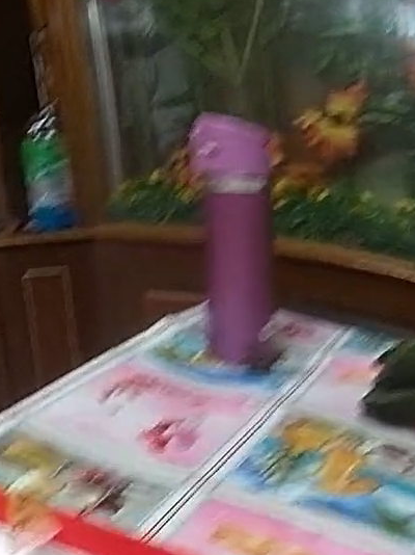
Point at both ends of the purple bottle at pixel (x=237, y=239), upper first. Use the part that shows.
(x=231, y=114) and (x=237, y=366)
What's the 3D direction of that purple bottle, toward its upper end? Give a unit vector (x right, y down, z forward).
[0.01, -0.98, -0.22]
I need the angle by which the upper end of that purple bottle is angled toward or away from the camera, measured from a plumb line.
0 degrees
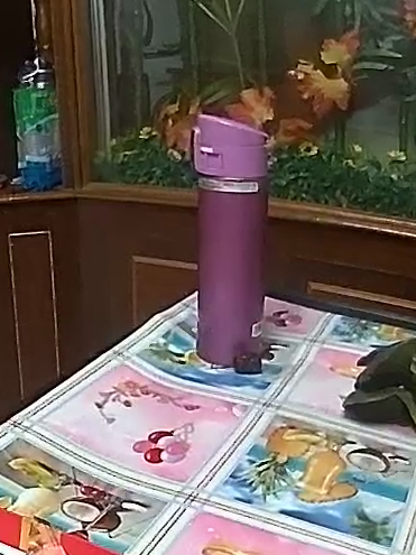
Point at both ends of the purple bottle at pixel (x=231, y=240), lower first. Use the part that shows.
(x=225, y=367) and (x=233, y=114)
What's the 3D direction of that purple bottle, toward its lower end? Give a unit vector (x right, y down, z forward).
[-0.04, 0.96, 0.29]
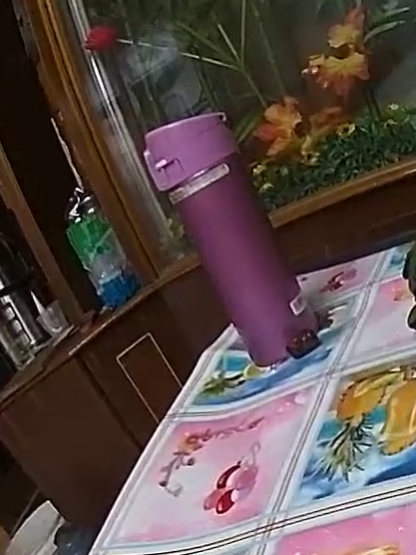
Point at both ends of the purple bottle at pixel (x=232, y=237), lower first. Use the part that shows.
(x=296, y=359) and (x=175, y=116)
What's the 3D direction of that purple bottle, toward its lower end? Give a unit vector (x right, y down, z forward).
[0.51, 0.84, 0.17]
